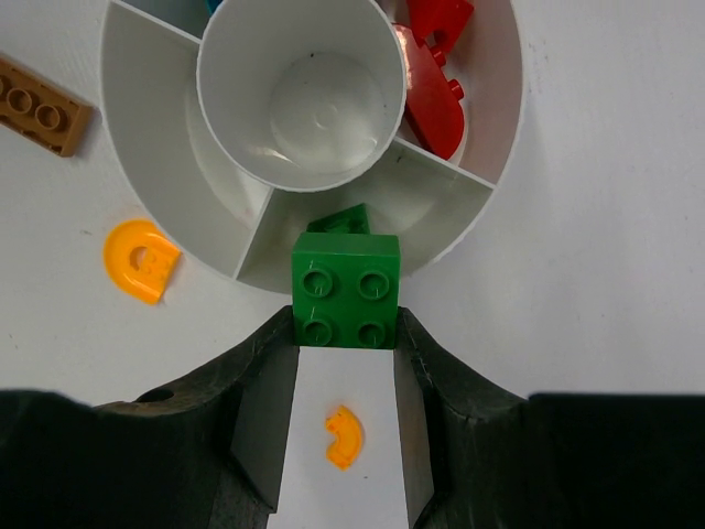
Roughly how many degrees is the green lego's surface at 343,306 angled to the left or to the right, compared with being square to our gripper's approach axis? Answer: To the left by 2°.
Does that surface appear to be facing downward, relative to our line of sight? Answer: Yes.
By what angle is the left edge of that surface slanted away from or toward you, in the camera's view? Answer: Away from me by 5°.
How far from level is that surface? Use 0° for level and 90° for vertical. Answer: 5°.
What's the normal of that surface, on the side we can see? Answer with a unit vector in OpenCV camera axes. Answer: x=-0.06, y=0.32, z=-0.94
